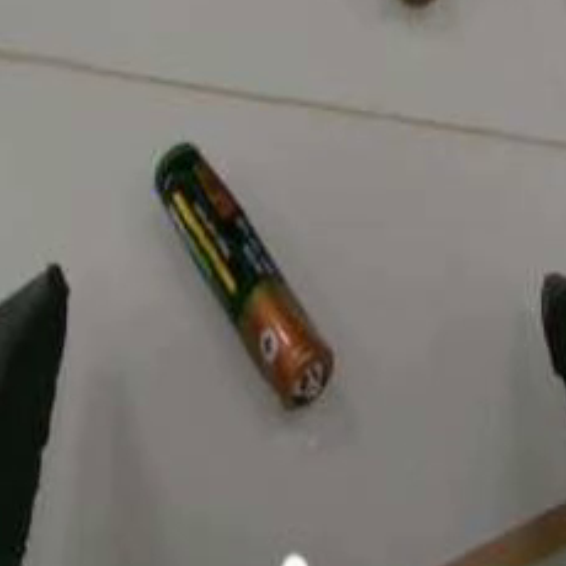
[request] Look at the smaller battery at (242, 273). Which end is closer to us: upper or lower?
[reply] Lower
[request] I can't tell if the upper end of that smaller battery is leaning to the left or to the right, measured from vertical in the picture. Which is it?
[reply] Left
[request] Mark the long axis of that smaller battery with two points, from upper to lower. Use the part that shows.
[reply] (168, 150) and (317, 395)
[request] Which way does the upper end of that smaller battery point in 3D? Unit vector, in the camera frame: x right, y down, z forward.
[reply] [-0.56, -0.66, 0.50]
